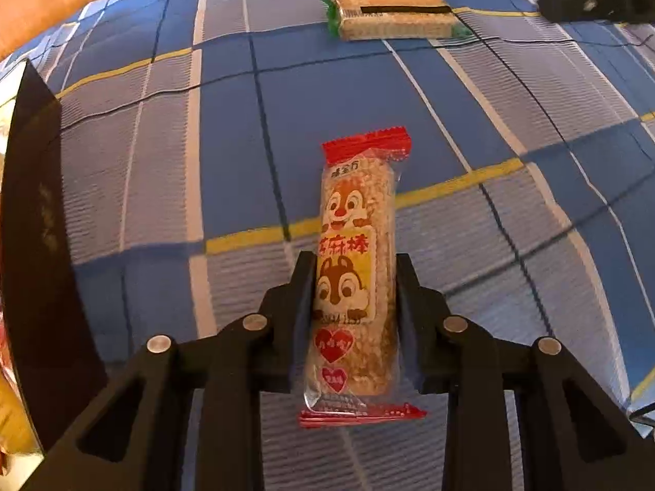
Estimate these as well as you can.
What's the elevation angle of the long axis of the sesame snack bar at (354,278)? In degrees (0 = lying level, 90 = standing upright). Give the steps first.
Ends: lower (346,429); upper (361,124)
Axis, upper to lower (right, down, forward): x=-0.09, y=0.90, z=-0.43
Up: x=-0.01, y=-0.33, z=-0.94
Result: 6 degrees
